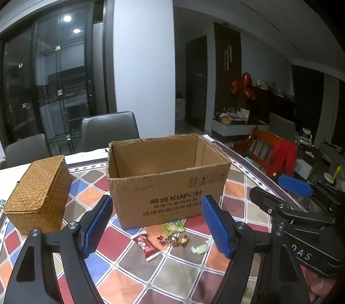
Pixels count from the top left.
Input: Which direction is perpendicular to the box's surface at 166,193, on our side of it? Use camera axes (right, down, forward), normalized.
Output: x=0.29, y=0.48, z=-0.83
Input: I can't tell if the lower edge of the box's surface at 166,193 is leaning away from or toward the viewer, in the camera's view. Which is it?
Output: Away from the viewer.
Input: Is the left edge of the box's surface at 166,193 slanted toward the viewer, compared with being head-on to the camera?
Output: Yep.
